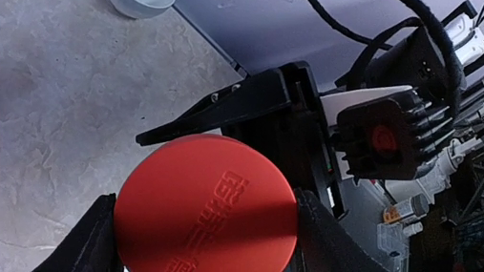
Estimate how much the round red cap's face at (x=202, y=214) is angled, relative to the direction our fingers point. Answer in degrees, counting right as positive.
2
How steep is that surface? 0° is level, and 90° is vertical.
46°
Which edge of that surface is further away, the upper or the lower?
lower
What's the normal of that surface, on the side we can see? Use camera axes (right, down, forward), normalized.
x=0.14, y=0.08, z=-0.99
